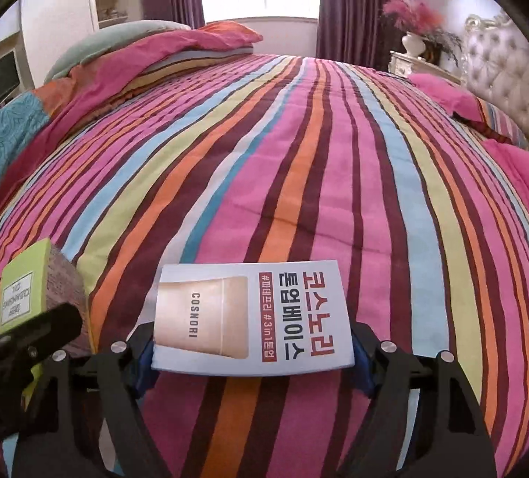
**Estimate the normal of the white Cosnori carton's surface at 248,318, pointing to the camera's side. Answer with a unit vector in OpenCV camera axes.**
(0.03, -0.57, -0.82)

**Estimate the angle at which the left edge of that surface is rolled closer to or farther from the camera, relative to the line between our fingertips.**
farther from the camera by 1 degree

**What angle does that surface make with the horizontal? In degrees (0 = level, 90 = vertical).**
3 degrees

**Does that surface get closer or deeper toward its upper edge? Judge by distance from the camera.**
deeper

